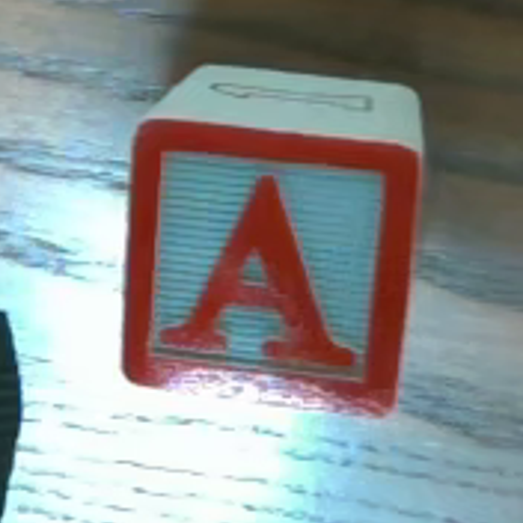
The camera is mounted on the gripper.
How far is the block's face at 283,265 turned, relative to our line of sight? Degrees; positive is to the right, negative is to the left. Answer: -6
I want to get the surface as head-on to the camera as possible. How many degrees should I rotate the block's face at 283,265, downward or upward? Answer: Turn it up by 21°.
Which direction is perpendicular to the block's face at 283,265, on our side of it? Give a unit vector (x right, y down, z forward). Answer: x=-0.12, y=0.35, z=-0.93
